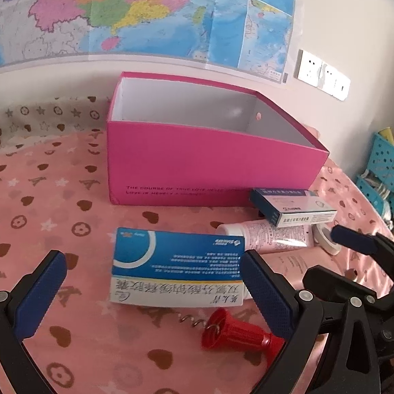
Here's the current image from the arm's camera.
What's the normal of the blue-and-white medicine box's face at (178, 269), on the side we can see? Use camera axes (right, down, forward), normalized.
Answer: [0.24, -0.31, -0.92]
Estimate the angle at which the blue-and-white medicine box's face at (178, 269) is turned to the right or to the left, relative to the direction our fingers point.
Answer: 2° right
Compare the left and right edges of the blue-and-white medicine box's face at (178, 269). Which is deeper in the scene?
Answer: right
